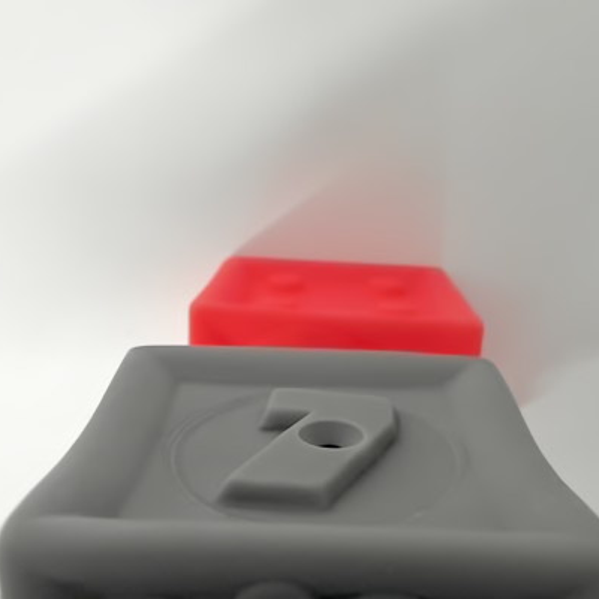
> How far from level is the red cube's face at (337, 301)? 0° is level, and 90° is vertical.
90 deg.
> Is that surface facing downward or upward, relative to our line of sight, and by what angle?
76 deg up.
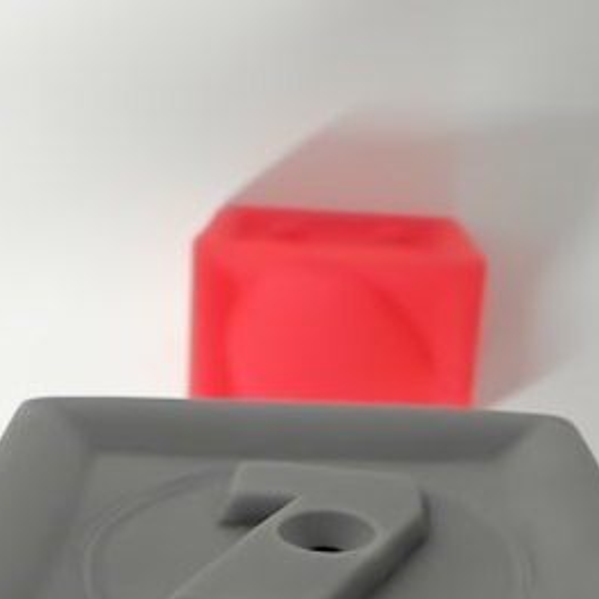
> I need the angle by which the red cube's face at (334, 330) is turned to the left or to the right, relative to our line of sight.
1 deg left.
